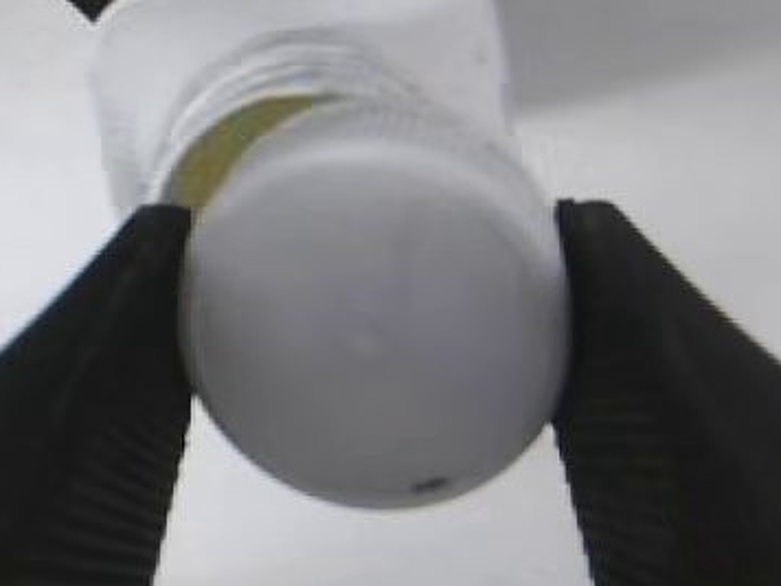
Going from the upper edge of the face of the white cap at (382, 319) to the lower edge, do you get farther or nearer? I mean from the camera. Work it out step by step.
Normal (right, down, forward): [-0.05, 0.33, -0.94]
Result: Farther.

